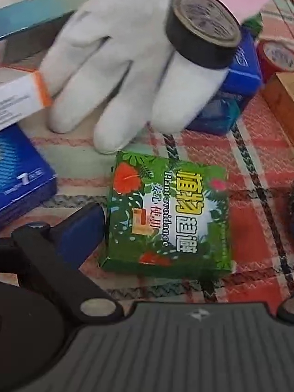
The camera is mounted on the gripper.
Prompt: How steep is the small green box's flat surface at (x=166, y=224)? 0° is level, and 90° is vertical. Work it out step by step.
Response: Normal (right, down, forward): [0.19, -0.37, -0.91]
Up: [0.19, -0.43, -0.88]
Result: 4 degrees

